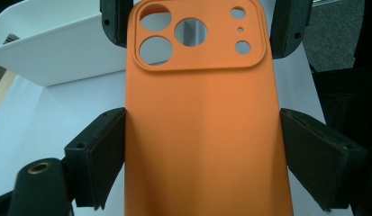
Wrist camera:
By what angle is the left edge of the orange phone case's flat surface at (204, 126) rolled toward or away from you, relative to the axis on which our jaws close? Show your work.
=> Normal (right, down, forward): [0.00, -0.19, -0.98]
Line between the fingertips: [1.00, 0.01, 0.02]
Result: 1° away
